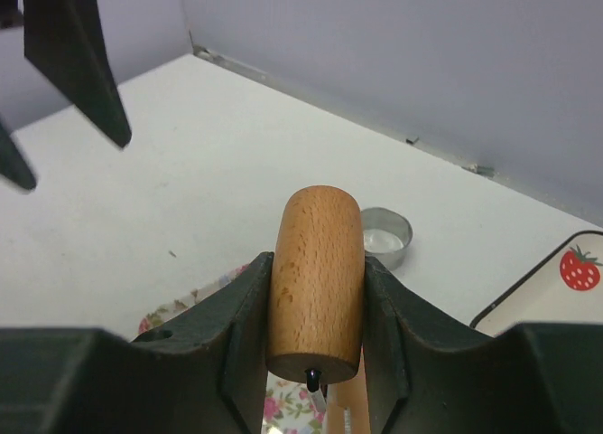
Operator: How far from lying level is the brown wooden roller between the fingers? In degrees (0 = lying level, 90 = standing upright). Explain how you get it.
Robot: Ends: upper column 326, row 186; lower column 312, row 383
Axis, lower to upper (right, down, forward): [0.09, -0.74, 0.66]
Up: [-0.03, -0.69, -0.72]
Result: 2°
